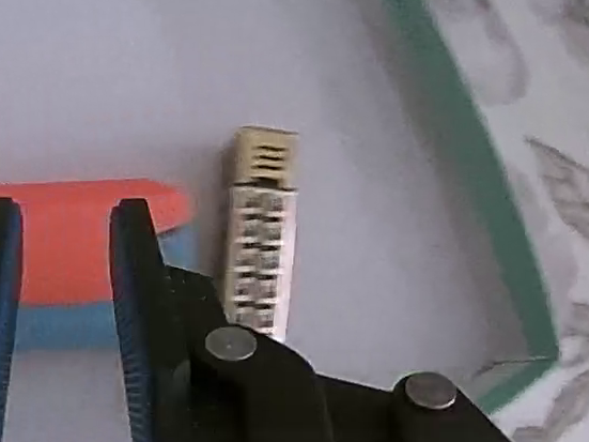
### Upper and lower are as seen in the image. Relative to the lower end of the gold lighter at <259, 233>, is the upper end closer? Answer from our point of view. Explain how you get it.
Ends: upper <265, 126>; lower <249, 339>
Axis, lower to upper (right, down, forward): [0.04, -0.98, 0.20]
Result: no

